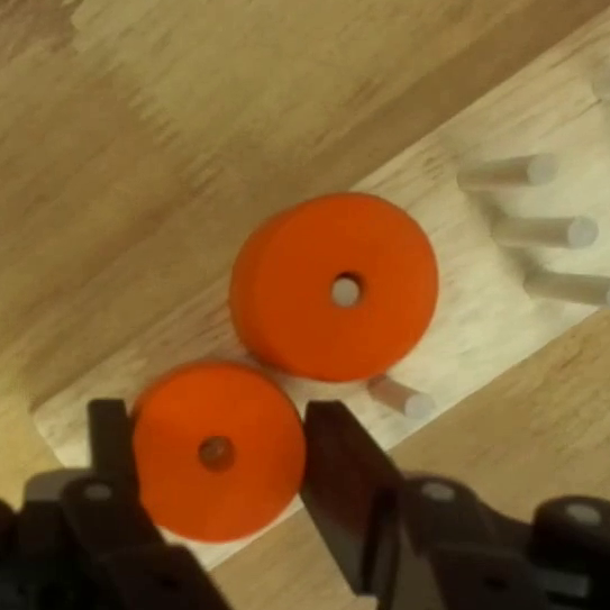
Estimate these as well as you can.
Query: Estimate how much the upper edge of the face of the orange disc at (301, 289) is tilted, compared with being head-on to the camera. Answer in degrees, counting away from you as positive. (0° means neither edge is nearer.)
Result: -4
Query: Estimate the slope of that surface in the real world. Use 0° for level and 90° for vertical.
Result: 4 degrees.
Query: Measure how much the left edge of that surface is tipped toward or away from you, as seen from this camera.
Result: Toward by 13 degrees.
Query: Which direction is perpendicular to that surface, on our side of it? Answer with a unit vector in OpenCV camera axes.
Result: (0.23, 0.08, -0.97)
